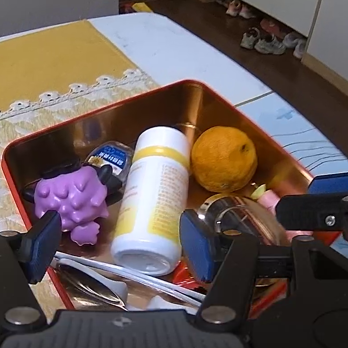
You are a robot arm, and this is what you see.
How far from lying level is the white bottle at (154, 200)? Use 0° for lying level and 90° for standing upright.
1 degree.
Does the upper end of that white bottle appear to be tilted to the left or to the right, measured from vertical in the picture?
Right.
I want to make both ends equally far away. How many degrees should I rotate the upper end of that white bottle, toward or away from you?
Turn it 36 degrees toward me.
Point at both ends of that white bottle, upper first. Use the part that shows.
(167, 127) and (140, 273)
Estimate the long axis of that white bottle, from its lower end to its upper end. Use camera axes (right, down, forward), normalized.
[0.10, -0.77, 0.63]
